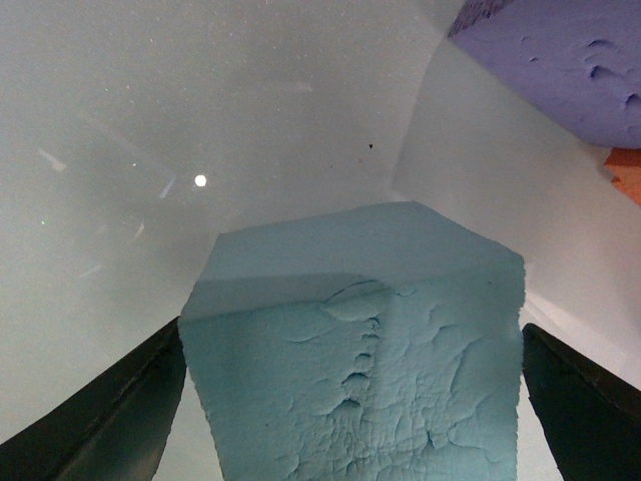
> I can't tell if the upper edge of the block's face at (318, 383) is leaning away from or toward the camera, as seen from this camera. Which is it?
Toward the camera
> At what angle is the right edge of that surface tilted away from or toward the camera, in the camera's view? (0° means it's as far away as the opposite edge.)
Away from the camera by 2°
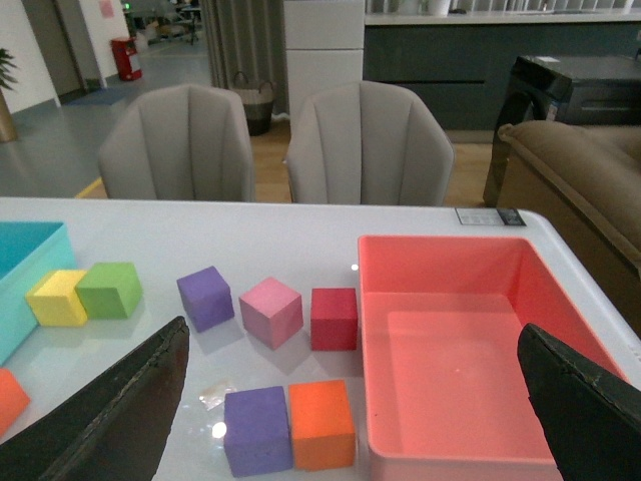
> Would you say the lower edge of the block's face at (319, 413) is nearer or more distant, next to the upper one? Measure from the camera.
Nearer
